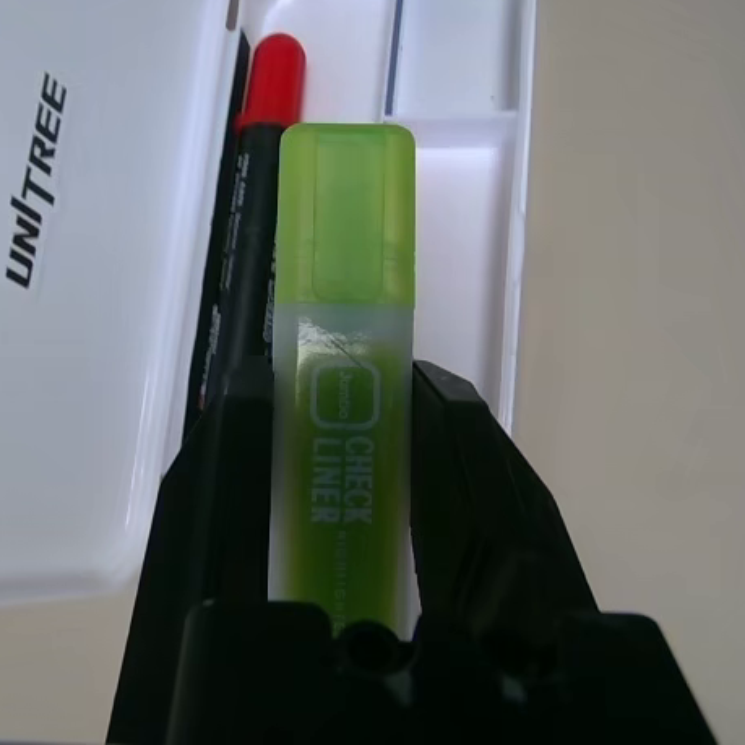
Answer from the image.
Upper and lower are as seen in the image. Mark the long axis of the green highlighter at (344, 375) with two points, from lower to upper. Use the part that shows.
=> (346, 632) and (342, 122)
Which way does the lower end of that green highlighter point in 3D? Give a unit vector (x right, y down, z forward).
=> x=0.01, y=0.99, z=-0.10
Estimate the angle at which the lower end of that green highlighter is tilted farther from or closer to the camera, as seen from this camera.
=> closer by 7 deg
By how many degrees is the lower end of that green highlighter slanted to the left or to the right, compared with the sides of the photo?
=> right by 1 deg
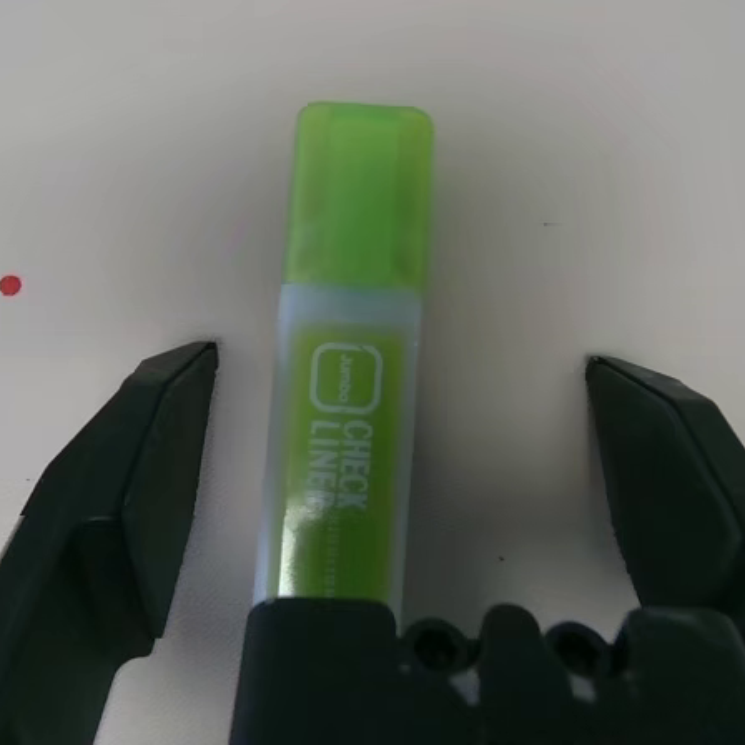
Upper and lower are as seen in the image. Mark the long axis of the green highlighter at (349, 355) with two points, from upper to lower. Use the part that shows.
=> (377, 105) and (321, 607)
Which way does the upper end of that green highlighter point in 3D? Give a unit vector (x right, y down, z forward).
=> x=0.11, y=-0.99, z=0.05
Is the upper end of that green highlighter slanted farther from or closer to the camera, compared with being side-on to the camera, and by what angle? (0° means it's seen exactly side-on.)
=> farther by 5 deg
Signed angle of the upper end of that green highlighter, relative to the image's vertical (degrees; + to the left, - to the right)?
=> -6
